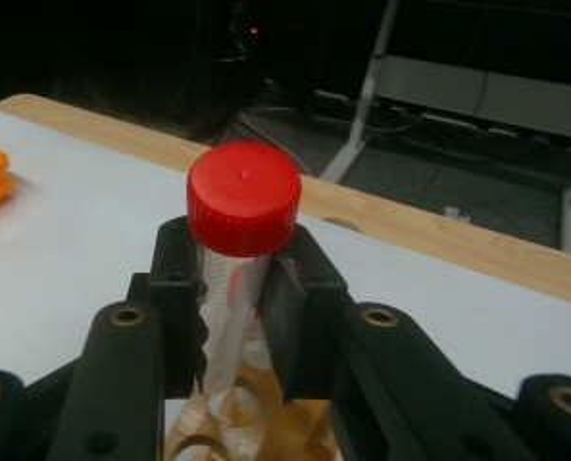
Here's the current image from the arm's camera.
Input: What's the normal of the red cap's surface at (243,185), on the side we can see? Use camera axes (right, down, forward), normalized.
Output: (0.19, -0.51, -0.84)
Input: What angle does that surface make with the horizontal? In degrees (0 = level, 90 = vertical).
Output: 19°
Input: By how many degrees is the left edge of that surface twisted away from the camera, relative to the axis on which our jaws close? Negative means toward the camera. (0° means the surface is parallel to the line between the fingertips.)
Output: 1
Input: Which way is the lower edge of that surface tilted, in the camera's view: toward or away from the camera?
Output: Toward the camera
